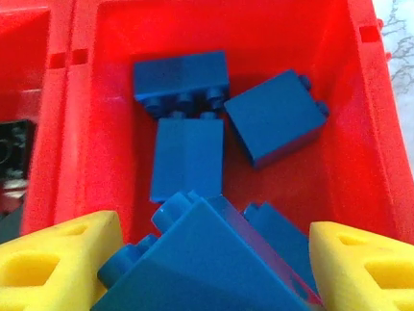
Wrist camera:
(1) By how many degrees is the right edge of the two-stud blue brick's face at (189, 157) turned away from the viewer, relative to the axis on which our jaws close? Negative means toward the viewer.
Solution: -5
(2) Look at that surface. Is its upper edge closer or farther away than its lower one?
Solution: farther away
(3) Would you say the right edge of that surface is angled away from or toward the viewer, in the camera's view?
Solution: toward
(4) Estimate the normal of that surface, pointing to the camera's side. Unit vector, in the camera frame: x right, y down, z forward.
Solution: x=-0.12, y=-0.25, z=-0.96
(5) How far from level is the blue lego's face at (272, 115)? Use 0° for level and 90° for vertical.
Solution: 1°
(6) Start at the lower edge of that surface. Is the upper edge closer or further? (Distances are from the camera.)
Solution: further
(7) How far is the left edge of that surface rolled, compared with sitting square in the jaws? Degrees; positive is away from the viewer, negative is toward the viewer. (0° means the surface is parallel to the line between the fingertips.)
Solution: 4
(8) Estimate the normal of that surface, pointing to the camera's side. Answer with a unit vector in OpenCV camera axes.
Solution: x=-0.11, y=-0.20, z=-0.97
